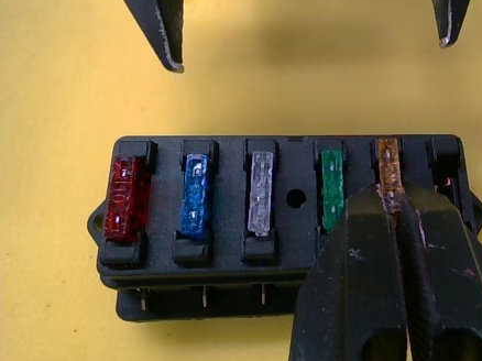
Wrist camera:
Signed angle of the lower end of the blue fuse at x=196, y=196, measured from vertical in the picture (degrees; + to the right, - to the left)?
-4

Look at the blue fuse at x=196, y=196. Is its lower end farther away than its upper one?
no

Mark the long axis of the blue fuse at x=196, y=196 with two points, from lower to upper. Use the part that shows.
x=193, y=239 and x=199, y=154

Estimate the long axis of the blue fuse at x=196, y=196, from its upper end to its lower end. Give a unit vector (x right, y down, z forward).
(-0.01, 0.91, -0.43)

